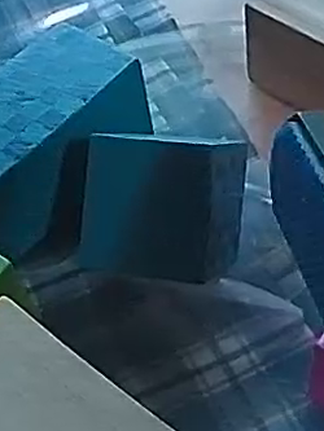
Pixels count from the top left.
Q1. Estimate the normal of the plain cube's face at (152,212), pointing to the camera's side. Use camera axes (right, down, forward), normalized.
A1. (-0.25, 0.18, -0.95)

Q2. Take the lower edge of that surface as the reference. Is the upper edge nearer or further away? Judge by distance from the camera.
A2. nearer

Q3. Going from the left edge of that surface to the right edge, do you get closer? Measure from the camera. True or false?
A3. true

